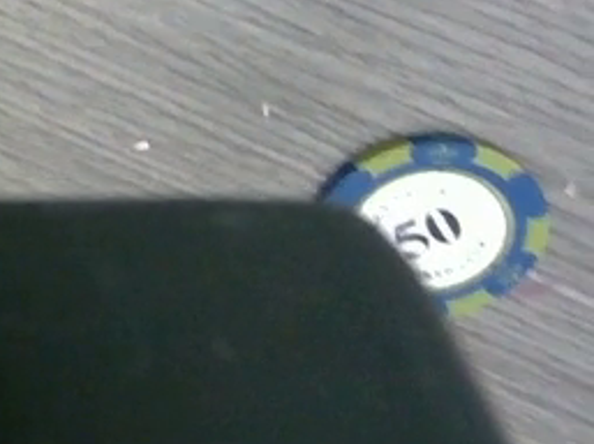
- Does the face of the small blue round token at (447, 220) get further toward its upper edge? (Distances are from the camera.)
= No.
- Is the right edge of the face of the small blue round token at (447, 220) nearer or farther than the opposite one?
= Farther.
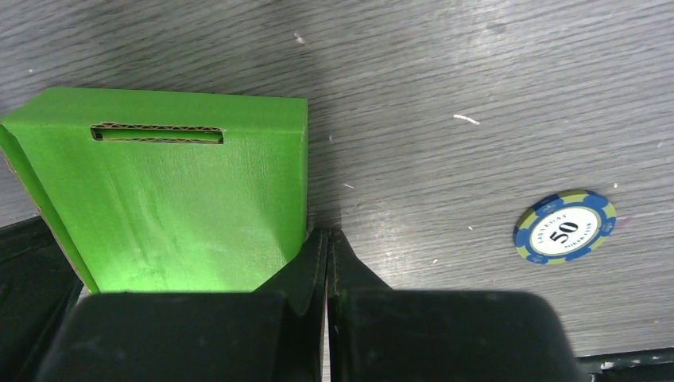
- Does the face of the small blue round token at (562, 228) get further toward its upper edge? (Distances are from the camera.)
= No.
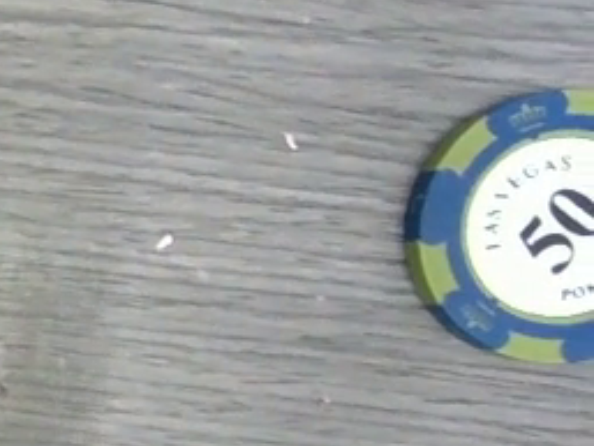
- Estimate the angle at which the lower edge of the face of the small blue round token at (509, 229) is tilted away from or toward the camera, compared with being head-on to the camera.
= 2° toward.
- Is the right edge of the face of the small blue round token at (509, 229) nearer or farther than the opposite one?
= Farther.
